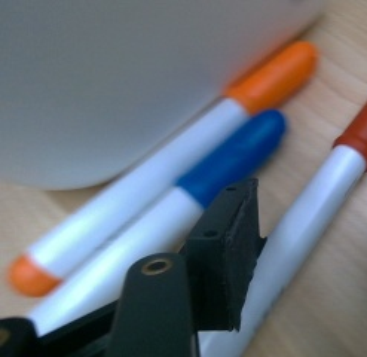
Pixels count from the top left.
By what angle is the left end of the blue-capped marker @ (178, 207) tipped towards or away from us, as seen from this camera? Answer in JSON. {"direction": "towards", "degrees": 3}
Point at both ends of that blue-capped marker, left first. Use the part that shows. (35, 331) and (283, 117)
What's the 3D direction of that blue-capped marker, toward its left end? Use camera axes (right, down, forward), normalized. x=-0.74, y=0.66, z=-0.10
